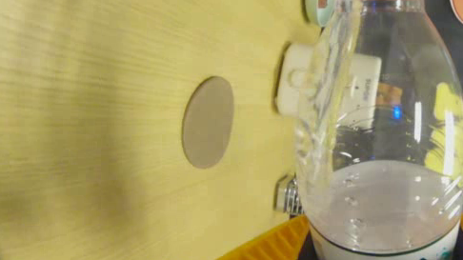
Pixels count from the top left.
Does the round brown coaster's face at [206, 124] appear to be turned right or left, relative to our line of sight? right
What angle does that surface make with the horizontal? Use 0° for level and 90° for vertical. 0 degrees
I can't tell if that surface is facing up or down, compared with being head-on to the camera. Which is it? down
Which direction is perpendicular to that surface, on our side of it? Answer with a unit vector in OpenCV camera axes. (0.85, 0.16, -0.51)
